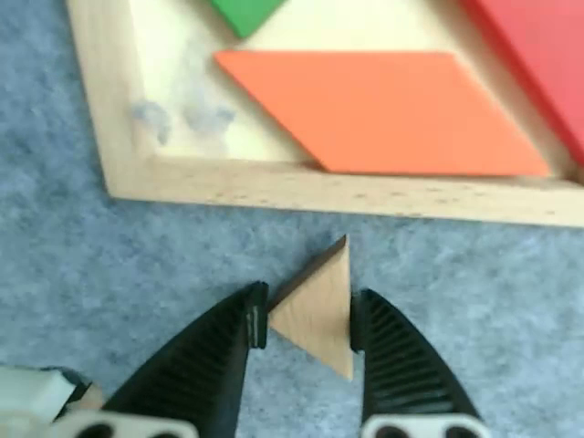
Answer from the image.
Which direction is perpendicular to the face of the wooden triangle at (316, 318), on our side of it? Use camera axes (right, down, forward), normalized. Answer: x=-0.08, y=0.44, z=-0.89
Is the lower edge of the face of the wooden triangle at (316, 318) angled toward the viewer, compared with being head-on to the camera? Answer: No.
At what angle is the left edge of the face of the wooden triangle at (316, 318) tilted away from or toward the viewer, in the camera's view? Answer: Away from the viewer by 2 degrees.
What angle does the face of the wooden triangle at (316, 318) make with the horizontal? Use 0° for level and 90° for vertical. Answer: 3 degrees.
